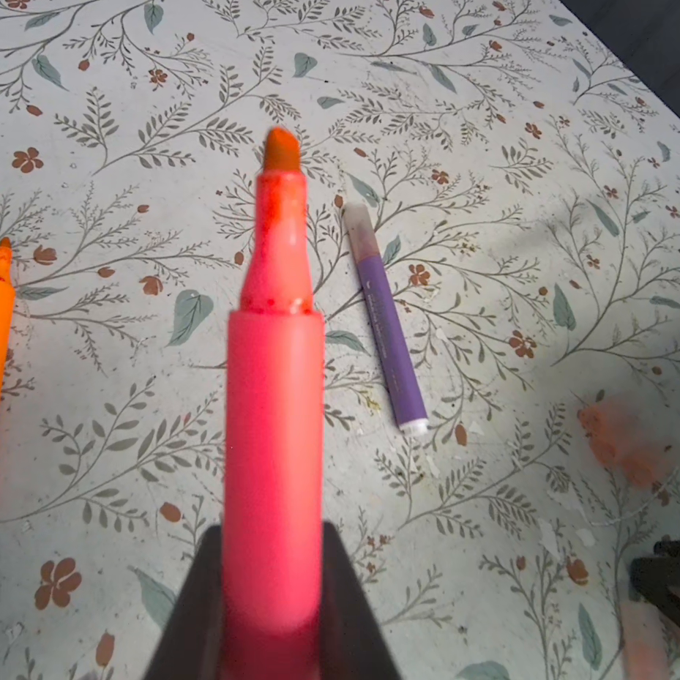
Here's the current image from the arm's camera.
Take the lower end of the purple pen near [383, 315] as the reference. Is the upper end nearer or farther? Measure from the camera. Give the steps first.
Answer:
Ends: upper [353, 202]; lower [415, 436]
Axis, lower to upper (right, down, forward): [-0.21, -0.92, 0.34]
Result: Farther.
